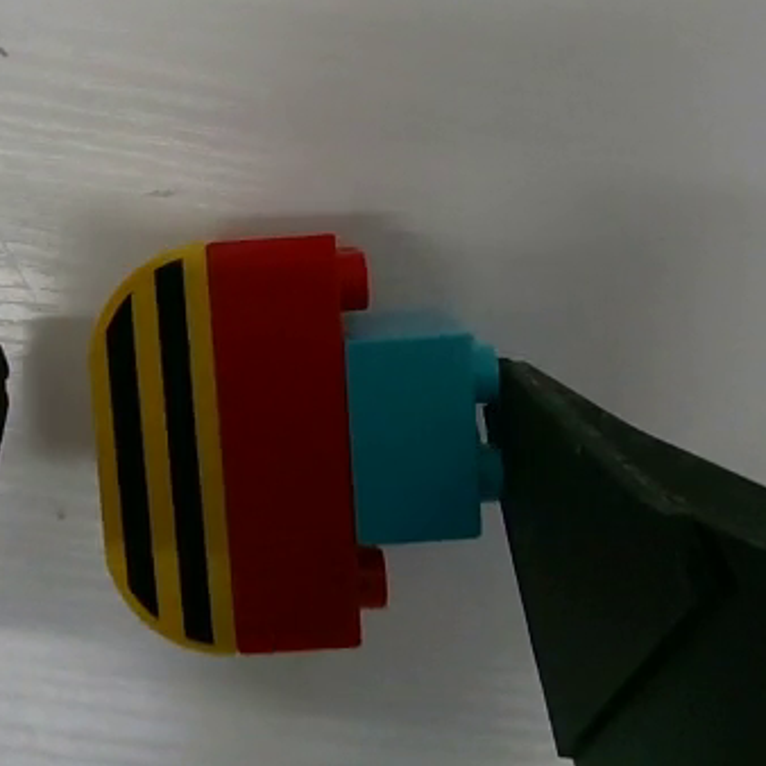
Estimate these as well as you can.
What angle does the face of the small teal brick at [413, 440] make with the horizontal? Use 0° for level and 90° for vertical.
2 degrees
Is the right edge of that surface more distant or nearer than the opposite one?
more distant
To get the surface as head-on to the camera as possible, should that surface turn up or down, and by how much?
turn it 13 degrees up
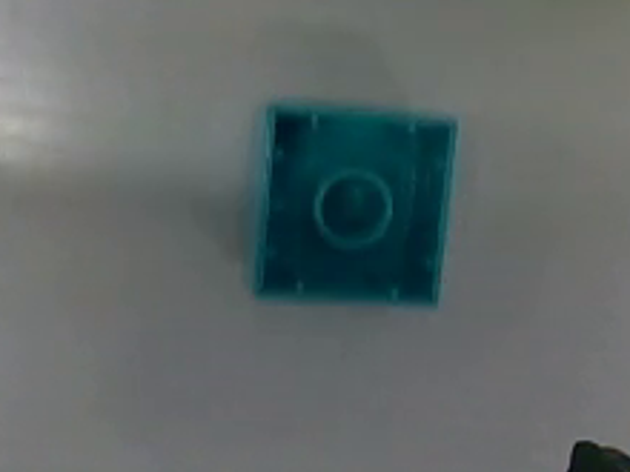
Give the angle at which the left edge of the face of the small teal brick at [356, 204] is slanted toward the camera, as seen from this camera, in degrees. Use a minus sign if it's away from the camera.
9
